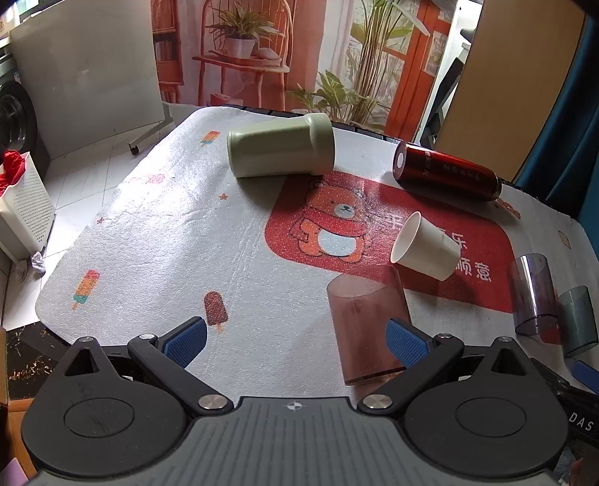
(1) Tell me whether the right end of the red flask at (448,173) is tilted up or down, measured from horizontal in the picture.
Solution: down
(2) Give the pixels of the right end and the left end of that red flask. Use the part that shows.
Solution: (501,190) and (393,158)
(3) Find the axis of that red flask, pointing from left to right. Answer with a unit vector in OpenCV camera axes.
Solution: (0.99, 0.14, 0.03)
